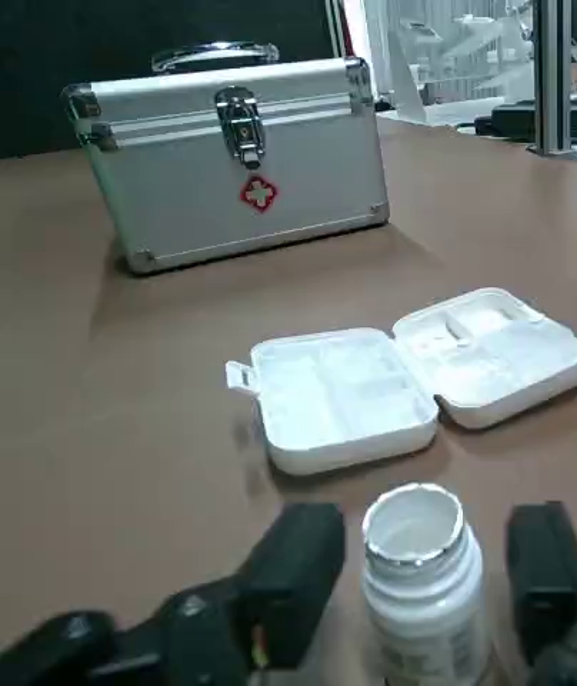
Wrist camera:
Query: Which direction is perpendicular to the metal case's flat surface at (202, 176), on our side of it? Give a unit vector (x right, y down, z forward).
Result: [0.17, 0.40, -0.90]
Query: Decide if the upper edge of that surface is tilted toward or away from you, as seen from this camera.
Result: Toward
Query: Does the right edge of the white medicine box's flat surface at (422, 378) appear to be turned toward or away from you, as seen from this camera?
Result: Toward
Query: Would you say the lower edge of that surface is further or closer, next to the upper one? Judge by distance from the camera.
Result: Closer
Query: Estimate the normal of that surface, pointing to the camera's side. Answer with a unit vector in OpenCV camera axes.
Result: [-0.27, -0.88, -0.40]
